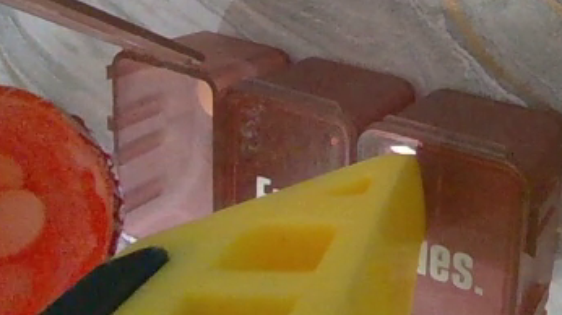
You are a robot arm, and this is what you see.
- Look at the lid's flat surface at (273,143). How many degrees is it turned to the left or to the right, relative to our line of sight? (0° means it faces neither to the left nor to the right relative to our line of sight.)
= 42° left.
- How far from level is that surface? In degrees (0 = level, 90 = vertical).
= 2°.
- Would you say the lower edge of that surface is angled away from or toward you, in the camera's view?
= Away.
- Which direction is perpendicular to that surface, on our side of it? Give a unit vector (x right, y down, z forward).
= x=-0.61, y=0.36, z=-0.70
